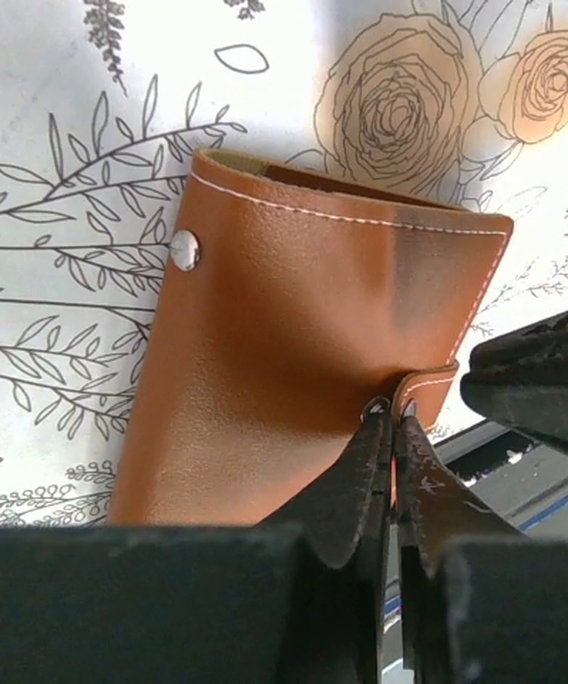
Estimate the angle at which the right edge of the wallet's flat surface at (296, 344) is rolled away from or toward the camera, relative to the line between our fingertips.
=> Away by 29°
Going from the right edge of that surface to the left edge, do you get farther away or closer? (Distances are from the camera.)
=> Closer
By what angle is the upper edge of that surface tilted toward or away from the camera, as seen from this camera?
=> Toward by 38°
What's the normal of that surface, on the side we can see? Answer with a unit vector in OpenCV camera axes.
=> (0.36, 0.56, -0.74)
